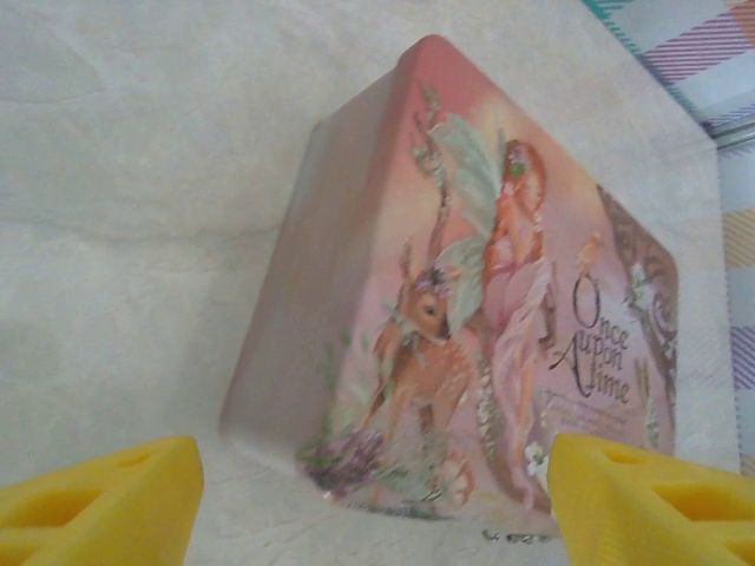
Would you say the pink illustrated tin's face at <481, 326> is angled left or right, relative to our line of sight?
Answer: right
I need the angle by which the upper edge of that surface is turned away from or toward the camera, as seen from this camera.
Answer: 5° away
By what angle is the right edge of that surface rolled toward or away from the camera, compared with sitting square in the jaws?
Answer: 38° away
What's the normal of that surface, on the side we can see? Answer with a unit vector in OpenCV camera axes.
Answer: (0.62, -0.12, -0.78)
